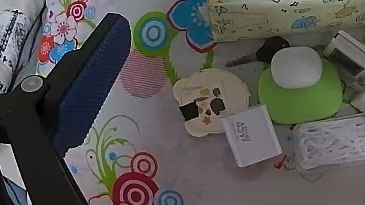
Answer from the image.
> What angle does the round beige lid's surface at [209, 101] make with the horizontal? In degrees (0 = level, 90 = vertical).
1 degree
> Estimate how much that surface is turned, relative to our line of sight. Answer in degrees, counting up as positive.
7
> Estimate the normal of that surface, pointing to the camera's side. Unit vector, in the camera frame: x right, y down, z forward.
x=-0.16, y=-0.13, z=-0.98
